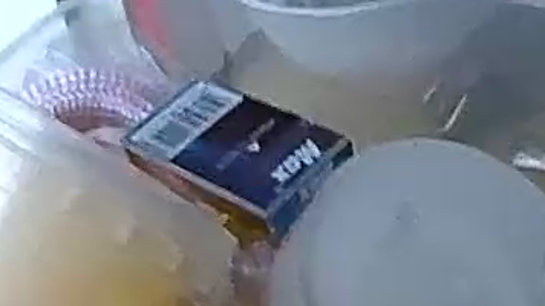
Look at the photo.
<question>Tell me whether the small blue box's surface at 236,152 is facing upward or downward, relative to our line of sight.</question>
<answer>Up.</answer>
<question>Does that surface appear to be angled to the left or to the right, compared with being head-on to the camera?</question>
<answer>Left.</answer>
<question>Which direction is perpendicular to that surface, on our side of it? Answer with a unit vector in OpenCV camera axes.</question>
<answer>x=-0.25, y=-0.73, z=-0.63</answer>
